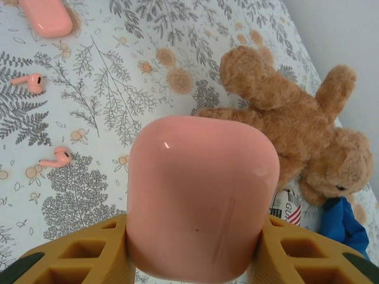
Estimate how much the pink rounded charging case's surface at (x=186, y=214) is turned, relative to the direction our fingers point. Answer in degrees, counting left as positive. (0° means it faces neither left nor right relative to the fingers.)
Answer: 2
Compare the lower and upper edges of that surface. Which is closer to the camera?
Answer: Upper.
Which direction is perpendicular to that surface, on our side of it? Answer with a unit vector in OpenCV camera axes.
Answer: (-0.04, 0.35, -0.93)
